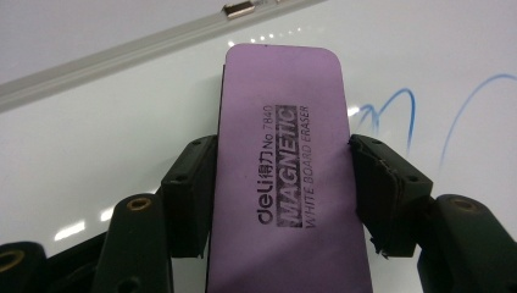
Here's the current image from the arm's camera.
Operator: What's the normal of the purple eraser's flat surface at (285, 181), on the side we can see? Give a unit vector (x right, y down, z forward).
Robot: [0.06, -0.39, -0.92]
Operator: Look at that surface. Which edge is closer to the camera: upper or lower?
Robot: lower
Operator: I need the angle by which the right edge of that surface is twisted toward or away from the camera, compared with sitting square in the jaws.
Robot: 3 degrees away
